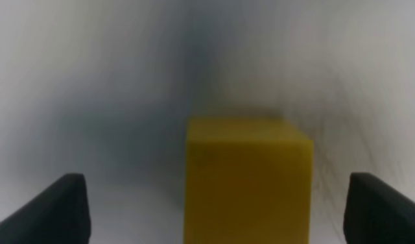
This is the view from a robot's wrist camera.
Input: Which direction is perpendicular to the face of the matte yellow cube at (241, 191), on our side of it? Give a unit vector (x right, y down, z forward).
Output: x=0.03, y=0.16, z=-0.99
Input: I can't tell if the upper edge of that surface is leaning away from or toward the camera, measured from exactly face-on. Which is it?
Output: Toward
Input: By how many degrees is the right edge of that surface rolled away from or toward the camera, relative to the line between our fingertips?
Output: 2° away
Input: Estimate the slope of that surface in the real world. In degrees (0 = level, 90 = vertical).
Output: 1°
